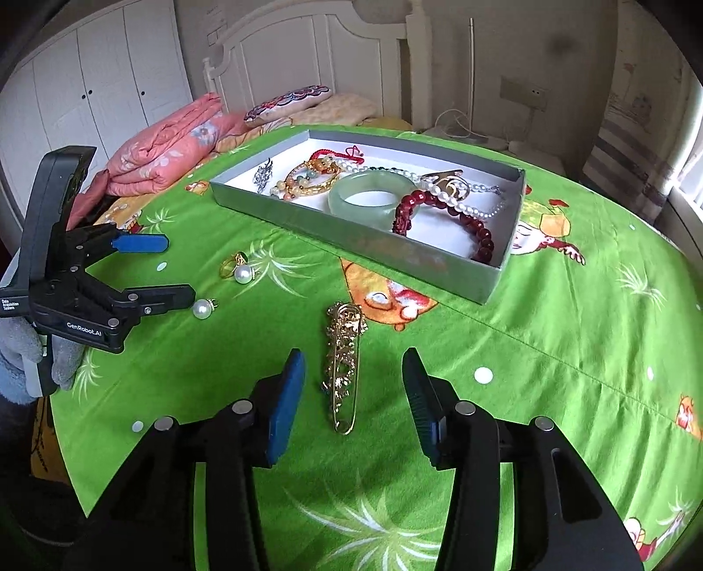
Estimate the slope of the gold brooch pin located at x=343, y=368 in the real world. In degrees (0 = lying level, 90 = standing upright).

7°

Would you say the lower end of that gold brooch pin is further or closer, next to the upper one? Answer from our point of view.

closer

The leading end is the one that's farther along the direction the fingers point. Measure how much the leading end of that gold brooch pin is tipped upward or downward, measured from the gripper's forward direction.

42° up

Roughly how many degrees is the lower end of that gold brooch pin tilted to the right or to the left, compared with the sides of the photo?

4° left

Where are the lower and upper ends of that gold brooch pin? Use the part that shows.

x=338, y=434 and x=348, y=302

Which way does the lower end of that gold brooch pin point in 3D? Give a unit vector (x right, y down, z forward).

x=-0.06, y=0.82, z=-0.56

